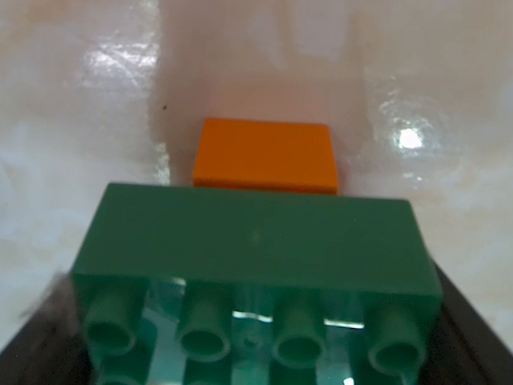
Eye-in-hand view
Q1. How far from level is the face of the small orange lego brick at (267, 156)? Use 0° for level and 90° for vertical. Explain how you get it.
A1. Normal (right, down, forward): x=0.06, y=-0.56, z=-0.82
Up: x=-0.01, y=0.71, z=-0.71
Result: 79 degrees

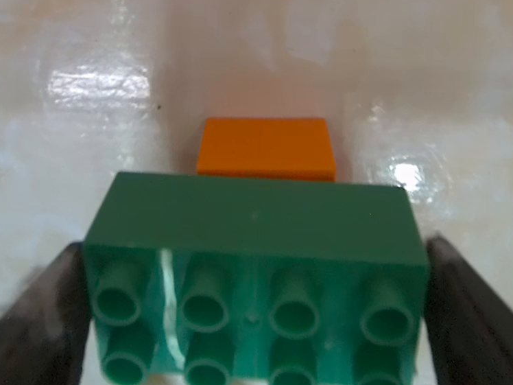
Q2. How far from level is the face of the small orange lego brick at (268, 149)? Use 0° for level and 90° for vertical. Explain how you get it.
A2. Normal (right, down, forward): x=0.03, y=-0.73, z=-0.69
Up: x=0.00, y=0.63, z=-0.78
Result: 85 degrees

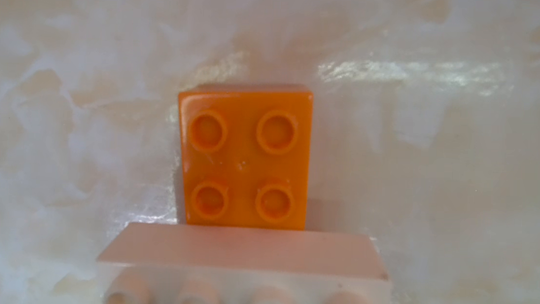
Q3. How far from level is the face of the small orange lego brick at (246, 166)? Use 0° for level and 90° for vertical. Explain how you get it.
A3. Normal (right, down, forward): x=0.01, y=0.23, z=-0.97
Up: x=-0.01, y=0.23, z=-0.97
Result: 1 degree

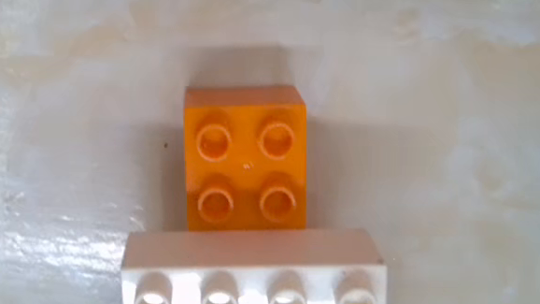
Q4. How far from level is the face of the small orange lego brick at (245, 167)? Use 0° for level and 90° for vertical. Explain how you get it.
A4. Normal (right, down, forward): x=0.15, y=0.21, z=-0.97
Up: x=0.13, y=0.29, z=-0.95
Result: 5 degrees

